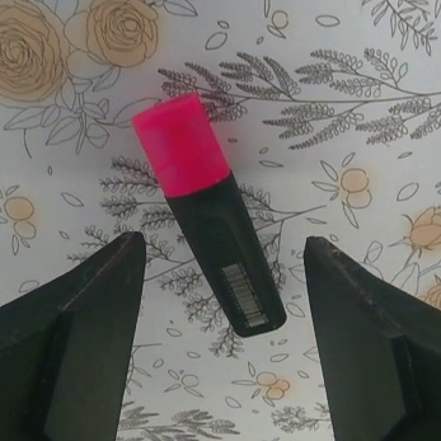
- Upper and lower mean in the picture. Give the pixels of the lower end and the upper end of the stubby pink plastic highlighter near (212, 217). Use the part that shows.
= (262, 334) and (162, 103)
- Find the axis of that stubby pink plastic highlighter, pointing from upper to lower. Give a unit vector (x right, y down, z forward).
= x=0.36, y=0.83, z=0.42
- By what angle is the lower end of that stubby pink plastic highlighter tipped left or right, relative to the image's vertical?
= 23° right
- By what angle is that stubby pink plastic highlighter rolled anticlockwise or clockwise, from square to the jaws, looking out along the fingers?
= 23° anticlockwise
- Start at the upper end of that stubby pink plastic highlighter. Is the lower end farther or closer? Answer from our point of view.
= farther
